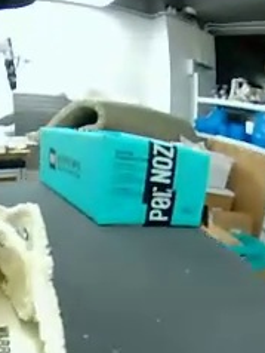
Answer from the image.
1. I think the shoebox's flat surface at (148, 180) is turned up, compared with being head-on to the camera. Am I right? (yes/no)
No
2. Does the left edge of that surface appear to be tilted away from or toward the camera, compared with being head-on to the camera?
Toward
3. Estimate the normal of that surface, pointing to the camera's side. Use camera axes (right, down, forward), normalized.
x=0.51, y=0.20, z=-0.84
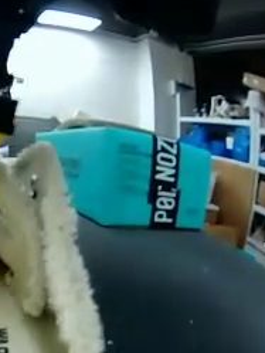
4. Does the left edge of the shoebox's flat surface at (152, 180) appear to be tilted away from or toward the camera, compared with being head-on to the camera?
Toward
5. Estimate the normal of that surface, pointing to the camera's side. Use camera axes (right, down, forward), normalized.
x=0.56, y=0.13, z=-0.82
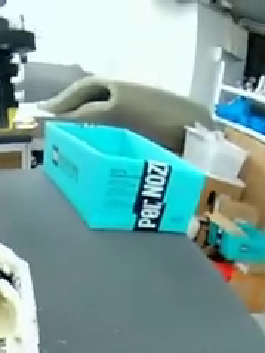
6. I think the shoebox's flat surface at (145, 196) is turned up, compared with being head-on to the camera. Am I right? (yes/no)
No
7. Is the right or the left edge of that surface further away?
Right
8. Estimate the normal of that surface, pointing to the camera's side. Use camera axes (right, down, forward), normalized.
x=0.45, y=0.35, z=-0.82
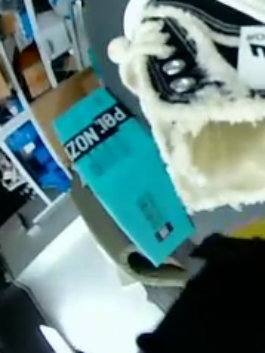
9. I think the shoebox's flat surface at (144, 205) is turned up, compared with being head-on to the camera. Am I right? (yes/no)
No
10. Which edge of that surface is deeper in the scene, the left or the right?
Right
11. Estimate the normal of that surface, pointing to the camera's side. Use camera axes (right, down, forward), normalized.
x=0.54, y=0.56, z=-0.63
